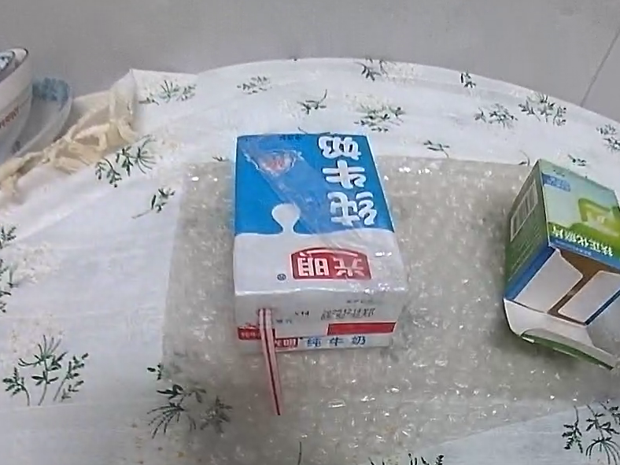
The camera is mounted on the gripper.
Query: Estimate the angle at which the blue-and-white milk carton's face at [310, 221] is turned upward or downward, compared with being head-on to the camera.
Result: 47 degrees up.
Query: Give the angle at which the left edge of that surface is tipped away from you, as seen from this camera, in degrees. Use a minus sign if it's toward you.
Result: -6
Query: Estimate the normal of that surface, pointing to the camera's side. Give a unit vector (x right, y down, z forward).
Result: x=0.06, y=-0.71, z=-0.70
